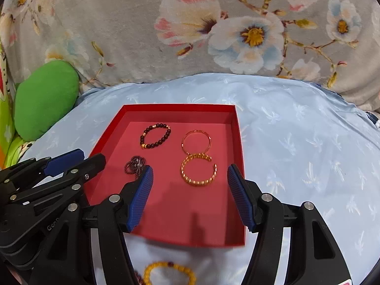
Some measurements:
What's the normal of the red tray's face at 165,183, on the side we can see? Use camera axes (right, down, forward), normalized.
(-0.08, -0.66, -0.74)
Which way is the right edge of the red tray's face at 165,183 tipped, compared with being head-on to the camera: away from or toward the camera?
toward
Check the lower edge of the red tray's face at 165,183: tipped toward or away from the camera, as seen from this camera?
toward
